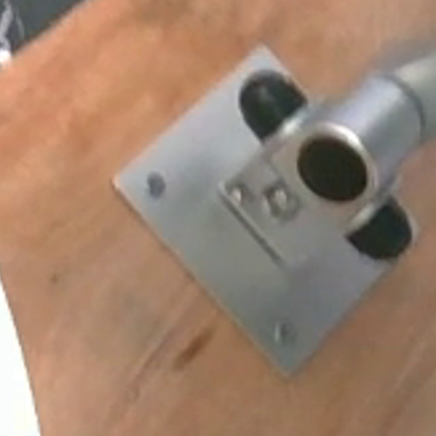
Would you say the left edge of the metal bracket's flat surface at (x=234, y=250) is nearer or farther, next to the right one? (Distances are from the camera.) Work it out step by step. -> Normal (right, down, forward): x=0.47, y=-0.36, z=-0.81
Result: Nearer
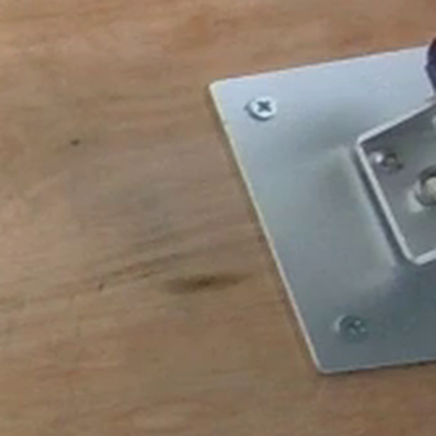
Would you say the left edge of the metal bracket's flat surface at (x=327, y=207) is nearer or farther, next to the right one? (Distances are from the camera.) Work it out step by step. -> Normal (right, down, forward): x=0.41, y=-0.29, z=-0.86
Result: Nearer
